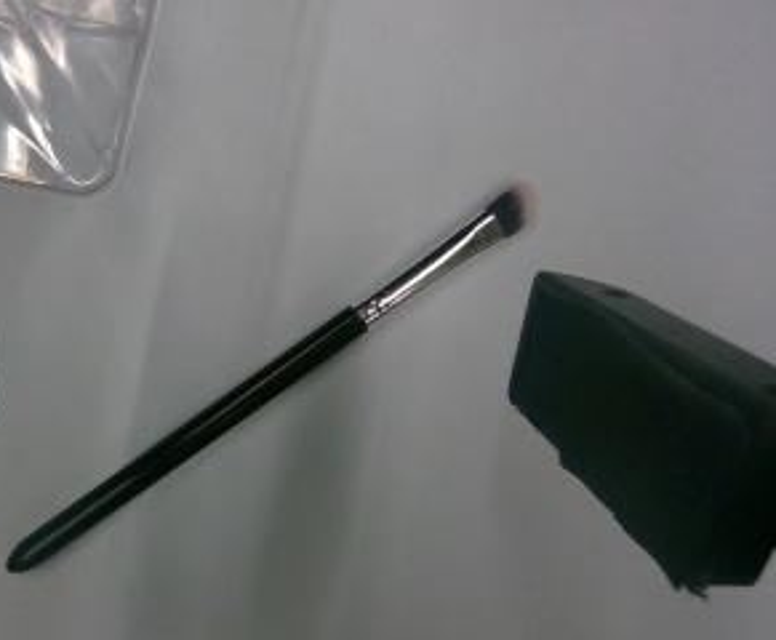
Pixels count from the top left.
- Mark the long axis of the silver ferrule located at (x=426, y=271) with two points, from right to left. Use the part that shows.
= (x=498, y=221) and (x=361, y=317)
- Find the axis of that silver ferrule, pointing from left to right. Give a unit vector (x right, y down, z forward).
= x=0.78, y=-0.57, z=0.25
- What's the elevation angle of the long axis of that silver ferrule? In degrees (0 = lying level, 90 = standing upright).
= 0°
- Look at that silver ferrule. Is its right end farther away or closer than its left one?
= Farther away
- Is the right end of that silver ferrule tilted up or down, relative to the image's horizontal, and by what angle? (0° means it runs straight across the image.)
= Up by 35°
